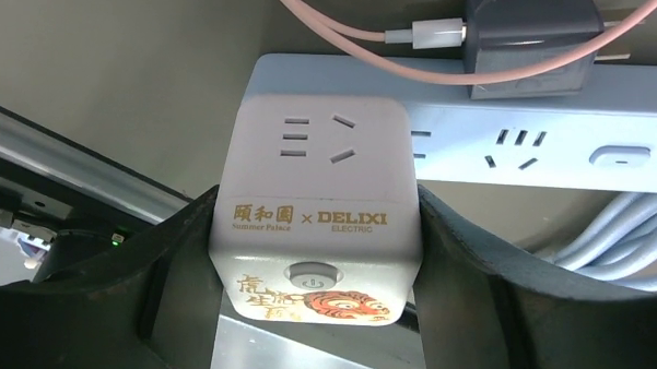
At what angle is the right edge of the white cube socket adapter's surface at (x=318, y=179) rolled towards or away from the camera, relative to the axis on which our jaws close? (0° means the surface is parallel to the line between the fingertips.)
towards the camera by 1 deg
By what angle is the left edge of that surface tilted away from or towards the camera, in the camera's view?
away from the camera by 2 deg
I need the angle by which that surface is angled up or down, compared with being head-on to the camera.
up by 29 deg
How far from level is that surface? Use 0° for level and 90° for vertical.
85 deg
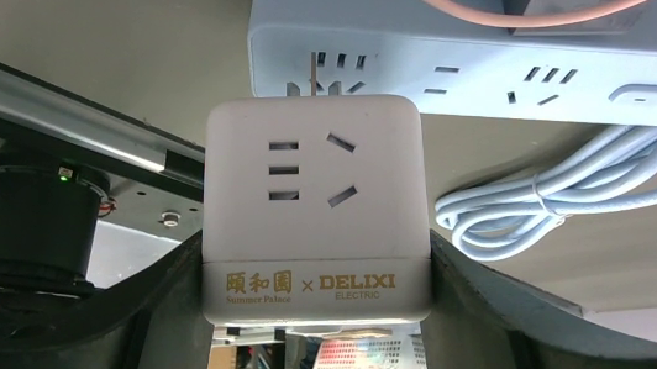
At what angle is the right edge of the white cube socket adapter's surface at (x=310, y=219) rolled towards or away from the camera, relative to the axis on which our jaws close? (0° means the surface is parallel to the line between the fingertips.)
towards the camera by 1 deg
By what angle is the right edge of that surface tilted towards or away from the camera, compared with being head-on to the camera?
towards the camera by 3 deg
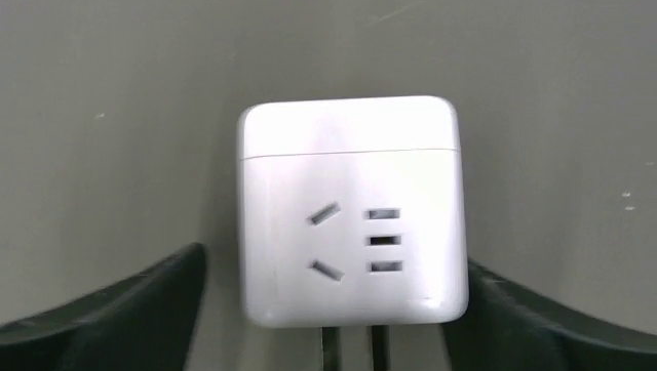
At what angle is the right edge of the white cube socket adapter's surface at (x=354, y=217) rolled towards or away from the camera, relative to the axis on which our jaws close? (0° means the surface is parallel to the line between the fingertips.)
towards the camera by 5 deg
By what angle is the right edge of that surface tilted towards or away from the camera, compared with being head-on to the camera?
0 deg
